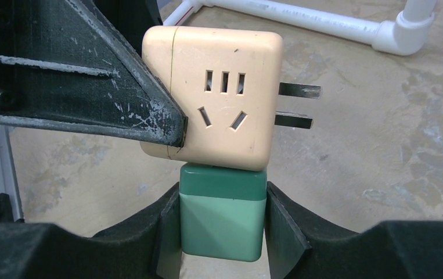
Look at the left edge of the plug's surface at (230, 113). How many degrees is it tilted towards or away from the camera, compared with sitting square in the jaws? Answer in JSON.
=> {"direction": "away", "degrees": 7}
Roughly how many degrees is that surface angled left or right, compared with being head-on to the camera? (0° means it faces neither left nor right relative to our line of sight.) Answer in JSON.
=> {"direction": "left", "degrees": 6}
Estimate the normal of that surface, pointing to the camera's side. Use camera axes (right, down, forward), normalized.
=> [-0.15, 0.15, -0.98]
